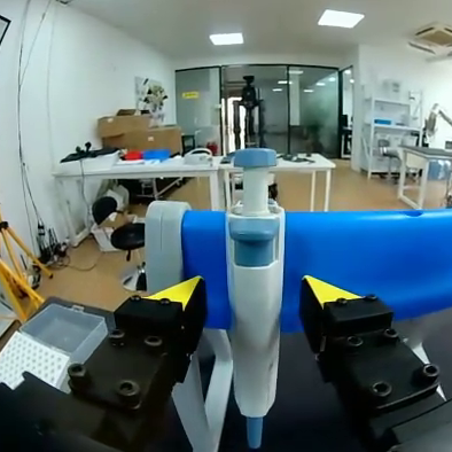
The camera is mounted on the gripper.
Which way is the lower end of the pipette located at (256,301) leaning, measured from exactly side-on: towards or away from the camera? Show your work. Ends: lower (256,448); upper (255,148)
Axis, upper to lower (right, down, forward): x=0.02, y=0.99, z=0.15
Result: away from the camera
